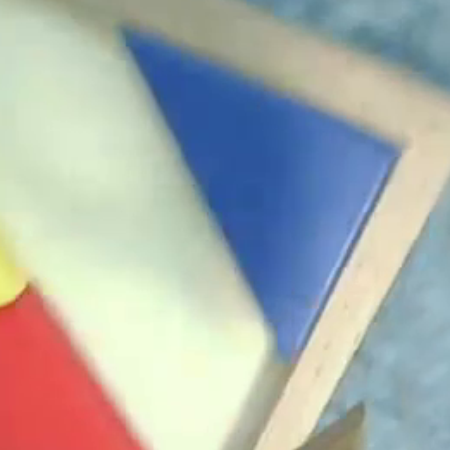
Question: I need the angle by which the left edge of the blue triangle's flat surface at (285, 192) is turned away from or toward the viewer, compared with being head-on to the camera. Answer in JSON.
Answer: {"direction": "away", "degrees": 2}

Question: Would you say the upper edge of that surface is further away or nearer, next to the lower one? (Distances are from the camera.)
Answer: nearer

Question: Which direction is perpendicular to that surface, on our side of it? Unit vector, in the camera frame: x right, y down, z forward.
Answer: (-0.09, 0.35, -0.93)

